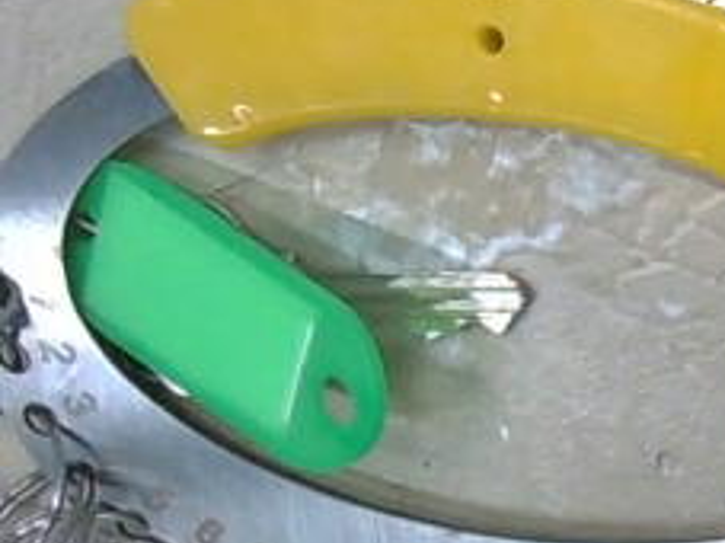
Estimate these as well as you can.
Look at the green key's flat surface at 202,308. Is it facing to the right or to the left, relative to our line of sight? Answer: to the left
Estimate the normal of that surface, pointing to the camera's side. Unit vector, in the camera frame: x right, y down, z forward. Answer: x=-0.71, y=0.05, z=-0.71
